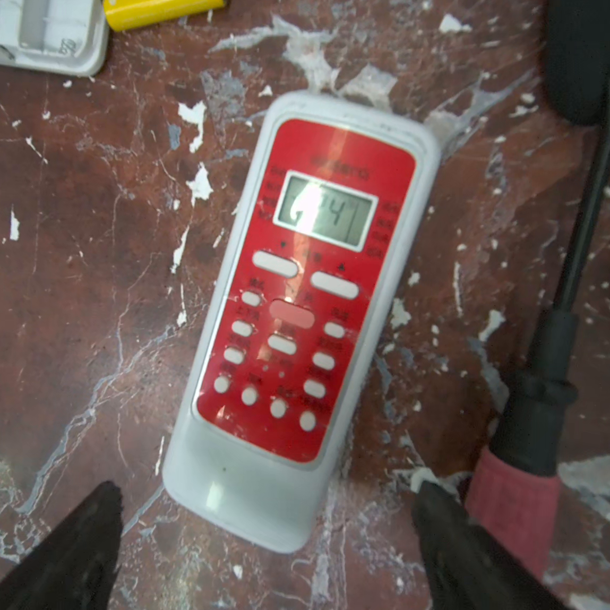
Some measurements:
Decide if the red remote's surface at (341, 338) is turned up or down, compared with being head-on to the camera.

down

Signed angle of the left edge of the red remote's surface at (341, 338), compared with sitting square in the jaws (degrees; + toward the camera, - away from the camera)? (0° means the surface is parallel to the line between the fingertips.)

-12

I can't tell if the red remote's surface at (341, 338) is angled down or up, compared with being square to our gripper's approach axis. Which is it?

up

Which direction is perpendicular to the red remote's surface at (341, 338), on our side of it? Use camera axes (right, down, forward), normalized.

x=-0.09, y=0.08, z=-0.99

